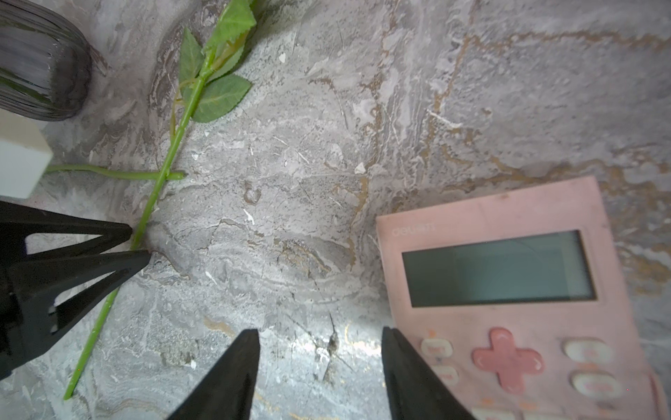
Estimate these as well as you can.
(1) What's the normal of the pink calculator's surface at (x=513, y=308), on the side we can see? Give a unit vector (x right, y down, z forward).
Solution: [-0.34, -0.04, -0.94]
